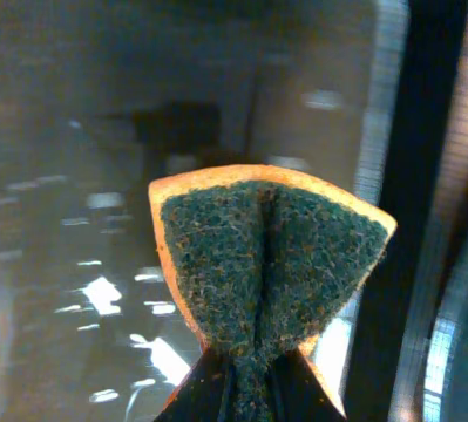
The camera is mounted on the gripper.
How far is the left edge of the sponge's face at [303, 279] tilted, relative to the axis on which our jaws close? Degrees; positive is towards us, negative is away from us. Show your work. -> Normal (right, down, forward): x=0.07, y=-0.28, z=-0.96
Line between the fingertips: x=1.00, y=0.01, z=-0.04
Result: 6
